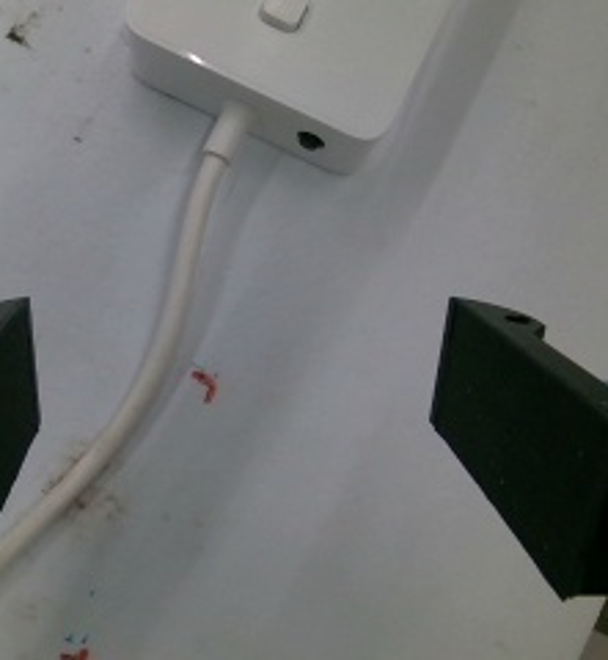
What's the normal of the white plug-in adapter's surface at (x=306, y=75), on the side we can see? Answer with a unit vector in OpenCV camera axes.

x=0.19, y=-0.07, z=-0.98

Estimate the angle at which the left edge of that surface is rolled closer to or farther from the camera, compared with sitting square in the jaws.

farther from the camera by 1 degree

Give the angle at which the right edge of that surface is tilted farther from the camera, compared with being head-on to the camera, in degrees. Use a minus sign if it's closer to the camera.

11

